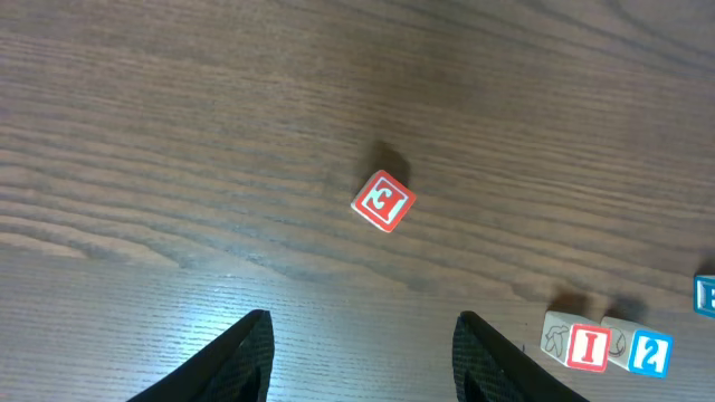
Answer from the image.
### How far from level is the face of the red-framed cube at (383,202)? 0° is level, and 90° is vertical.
1°

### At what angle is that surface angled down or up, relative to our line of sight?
0°

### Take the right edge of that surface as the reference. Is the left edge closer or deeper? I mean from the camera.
closer

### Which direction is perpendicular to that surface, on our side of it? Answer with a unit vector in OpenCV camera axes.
[0.08, 0.00, -1.00]

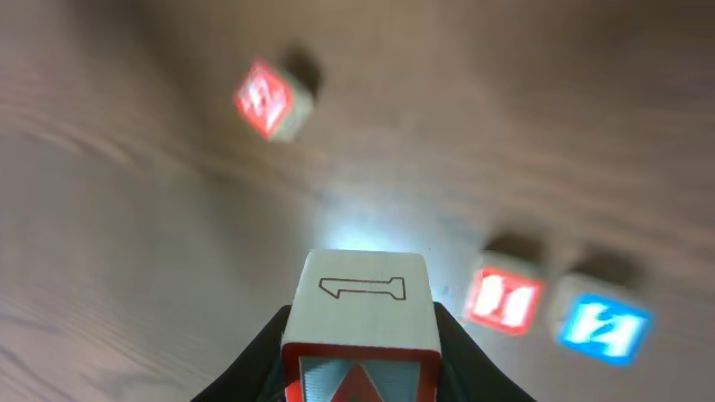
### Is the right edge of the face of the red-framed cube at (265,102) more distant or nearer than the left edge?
nearer

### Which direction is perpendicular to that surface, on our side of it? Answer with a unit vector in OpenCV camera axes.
[-0.32, 0.16, -0.94]

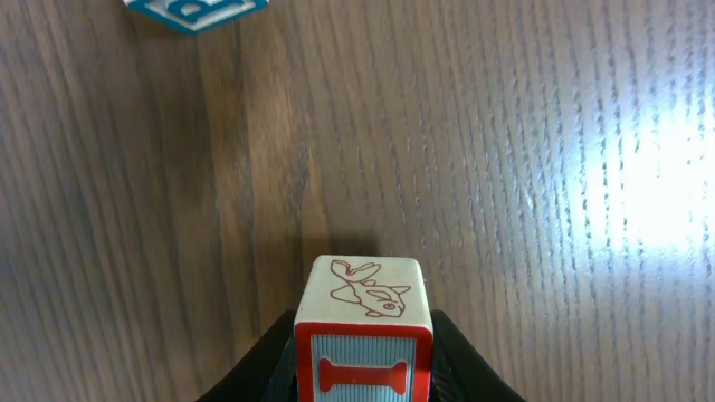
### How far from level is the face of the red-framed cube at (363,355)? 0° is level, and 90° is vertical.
10°

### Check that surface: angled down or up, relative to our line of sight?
down

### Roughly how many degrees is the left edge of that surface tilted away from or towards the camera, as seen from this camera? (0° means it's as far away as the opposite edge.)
2° away

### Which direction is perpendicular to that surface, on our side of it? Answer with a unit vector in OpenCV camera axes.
[-0.04, 0.29, -0.96]

